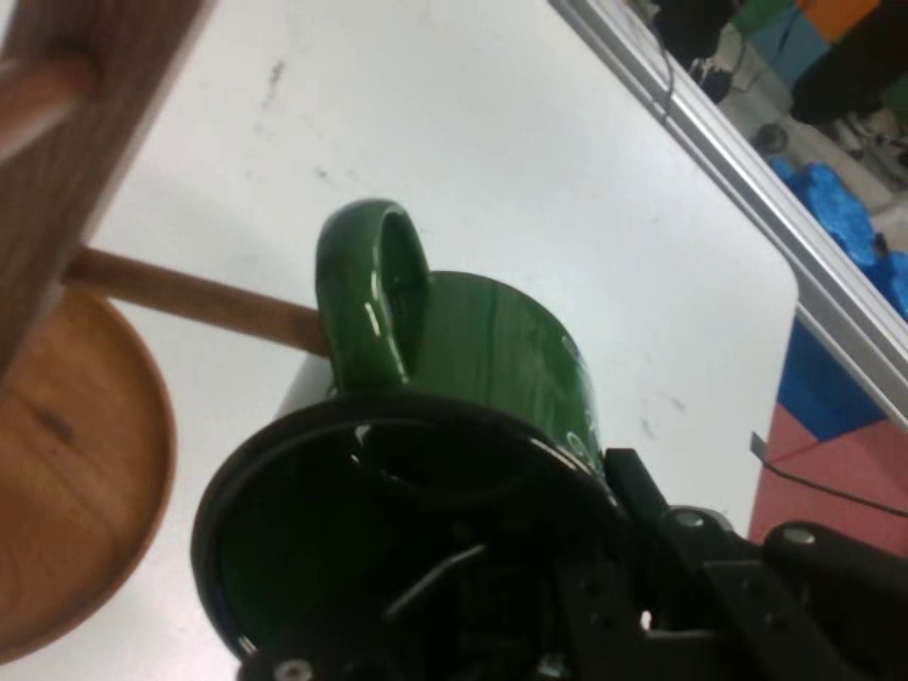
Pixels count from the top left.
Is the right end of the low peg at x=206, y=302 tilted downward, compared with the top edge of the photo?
yes

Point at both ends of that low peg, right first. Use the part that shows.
x=332, y=337 and x=68, y=263

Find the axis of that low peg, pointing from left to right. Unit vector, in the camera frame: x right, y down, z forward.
[0.96, 0.27, -0.04]

